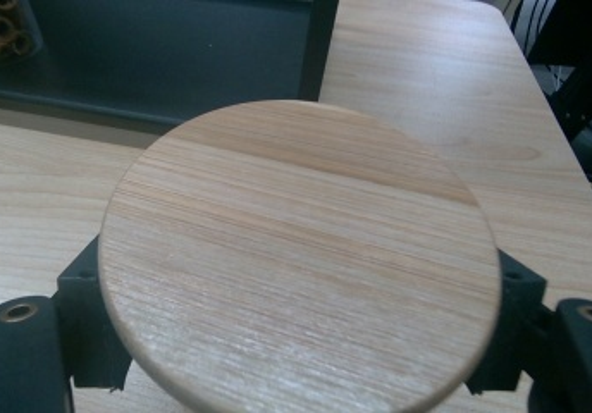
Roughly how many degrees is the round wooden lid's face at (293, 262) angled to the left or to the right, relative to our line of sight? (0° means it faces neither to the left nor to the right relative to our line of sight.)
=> right by 8 deg
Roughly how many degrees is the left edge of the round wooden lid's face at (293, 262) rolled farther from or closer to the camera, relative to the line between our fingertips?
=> 0 deg
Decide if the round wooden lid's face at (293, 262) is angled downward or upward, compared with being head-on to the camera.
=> up
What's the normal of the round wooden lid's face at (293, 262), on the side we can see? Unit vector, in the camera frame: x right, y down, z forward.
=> [0.12, -0.63, -0.77]
